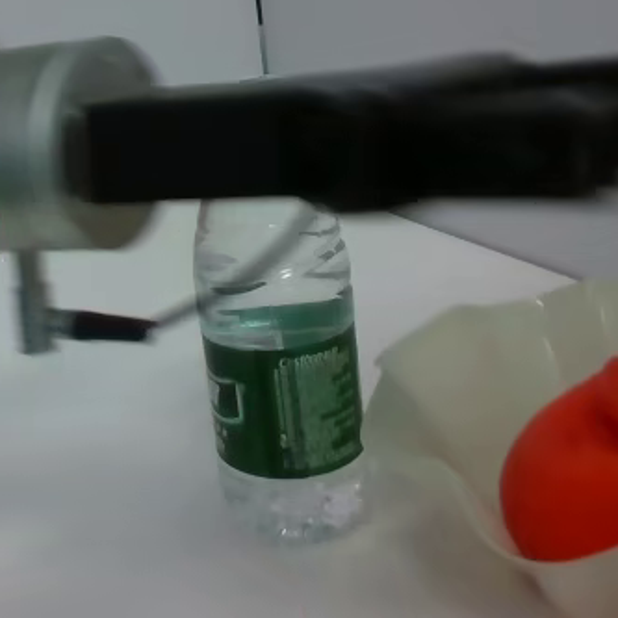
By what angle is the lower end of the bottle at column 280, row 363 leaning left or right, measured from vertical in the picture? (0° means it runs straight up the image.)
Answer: Right by 6 degrees.
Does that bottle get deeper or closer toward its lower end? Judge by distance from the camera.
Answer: Deeper.
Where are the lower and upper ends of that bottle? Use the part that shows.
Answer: column 298, row 541 and column 264, row 196
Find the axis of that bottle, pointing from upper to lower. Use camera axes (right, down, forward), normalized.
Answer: x=0.07, y=0.95, z=0.30
